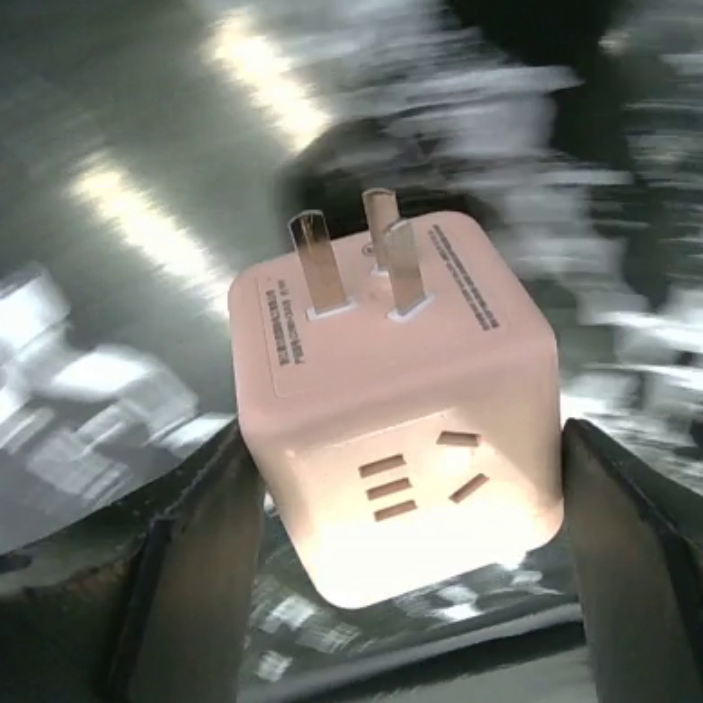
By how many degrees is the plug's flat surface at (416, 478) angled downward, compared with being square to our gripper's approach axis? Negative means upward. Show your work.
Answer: Normal (right, down, forward): x=0.10, y=0.54, z=-0.84
Fingers: x=0.06, y=-0.77, z=0.63
Result: -17
